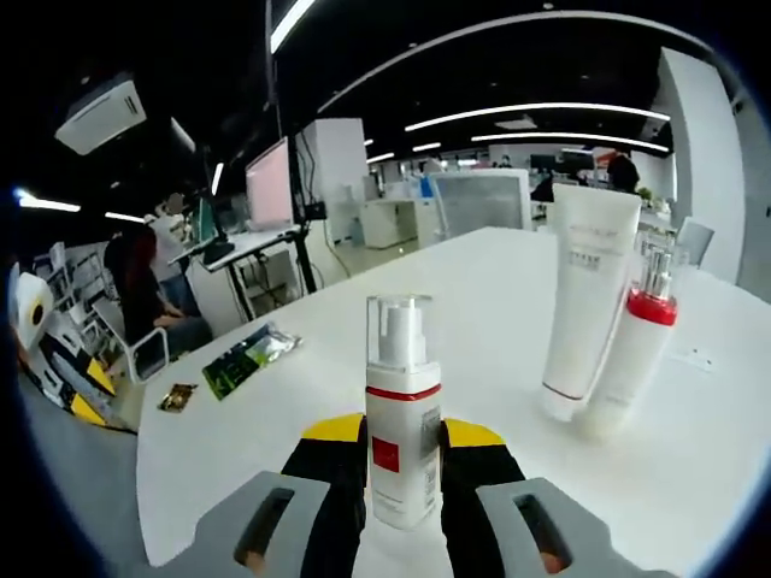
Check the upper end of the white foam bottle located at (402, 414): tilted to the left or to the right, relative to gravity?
right

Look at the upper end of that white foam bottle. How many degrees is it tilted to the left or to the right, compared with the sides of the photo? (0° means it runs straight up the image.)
left by 2 degrees

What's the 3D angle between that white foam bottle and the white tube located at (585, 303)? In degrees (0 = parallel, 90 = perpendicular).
25 degrees

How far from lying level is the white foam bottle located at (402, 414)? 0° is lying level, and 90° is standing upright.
60 degrees

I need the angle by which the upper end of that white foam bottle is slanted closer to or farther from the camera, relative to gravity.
farther by 29 degrees

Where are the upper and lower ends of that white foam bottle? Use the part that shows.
(399, 296) and (407, 529)

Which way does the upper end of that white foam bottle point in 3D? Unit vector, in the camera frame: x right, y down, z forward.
[-0.03, -0.99, 0.11]

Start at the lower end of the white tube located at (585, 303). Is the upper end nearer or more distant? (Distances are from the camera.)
nearer

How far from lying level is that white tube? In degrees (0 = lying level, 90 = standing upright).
85 degrees

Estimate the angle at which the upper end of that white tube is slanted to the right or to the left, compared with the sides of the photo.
right by 9 degrees

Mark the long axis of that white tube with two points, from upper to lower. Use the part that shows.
(590, 185) and (555, 418)

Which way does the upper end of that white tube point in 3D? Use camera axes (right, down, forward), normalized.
[-0.13, -0.94, -0.31]

